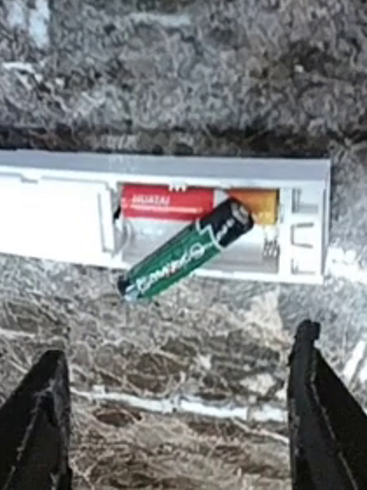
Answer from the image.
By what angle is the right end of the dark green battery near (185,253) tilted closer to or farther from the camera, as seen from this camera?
closer by 29 degrees

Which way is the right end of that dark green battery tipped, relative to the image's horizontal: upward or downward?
up

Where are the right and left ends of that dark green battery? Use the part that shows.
(246,208) and (123,296)

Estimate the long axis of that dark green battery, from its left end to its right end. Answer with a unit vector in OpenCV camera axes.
(0.71, -0.53, -0.47)

